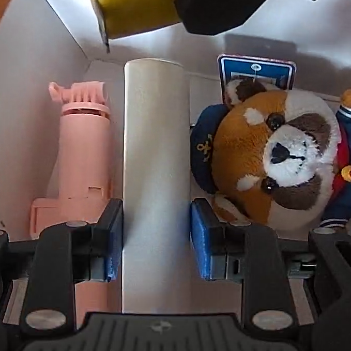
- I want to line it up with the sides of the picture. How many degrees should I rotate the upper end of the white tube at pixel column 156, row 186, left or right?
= Turn it 1 degree right
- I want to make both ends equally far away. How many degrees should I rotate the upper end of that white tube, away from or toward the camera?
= Turn it 1 degree away from the camera
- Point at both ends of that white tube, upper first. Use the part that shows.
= column 155, row 59 and column 158, row 313
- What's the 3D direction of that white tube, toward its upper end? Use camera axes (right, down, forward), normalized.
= (-0.02, -1.00, 0.01)
